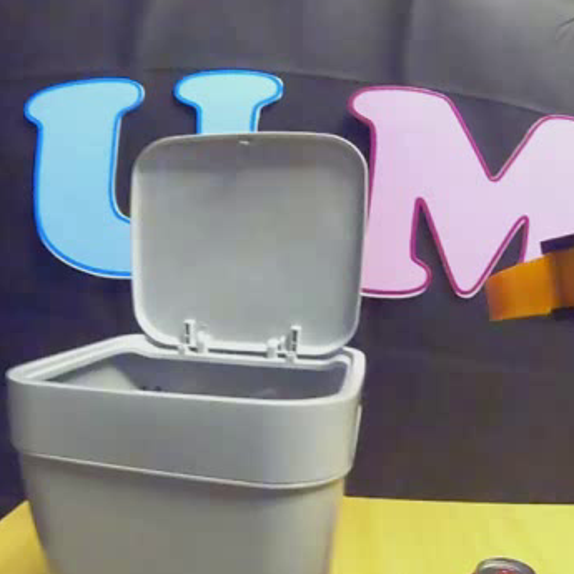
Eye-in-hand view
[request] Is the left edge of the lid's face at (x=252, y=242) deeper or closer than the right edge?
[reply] deeper
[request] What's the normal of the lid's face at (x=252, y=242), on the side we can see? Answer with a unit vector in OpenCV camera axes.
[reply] x=-0.12, y=0.10, z=-0.99
